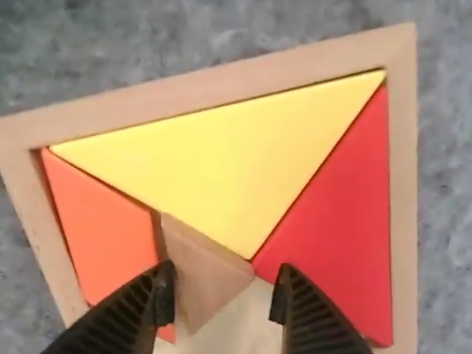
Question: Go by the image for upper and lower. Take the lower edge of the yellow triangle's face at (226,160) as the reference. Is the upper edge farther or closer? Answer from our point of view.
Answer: closer

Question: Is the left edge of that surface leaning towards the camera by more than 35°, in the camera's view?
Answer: no

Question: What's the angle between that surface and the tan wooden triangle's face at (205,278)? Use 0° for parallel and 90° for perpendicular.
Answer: 15°

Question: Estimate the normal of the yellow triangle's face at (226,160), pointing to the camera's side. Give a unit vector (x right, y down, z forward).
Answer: [0.26, 0.29, -0.92]

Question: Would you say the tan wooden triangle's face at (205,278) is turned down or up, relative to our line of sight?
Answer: down

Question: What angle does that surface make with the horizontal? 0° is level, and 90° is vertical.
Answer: 16°

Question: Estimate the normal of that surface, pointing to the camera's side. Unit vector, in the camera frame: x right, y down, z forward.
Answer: [0.03, 0.41, -0.91]

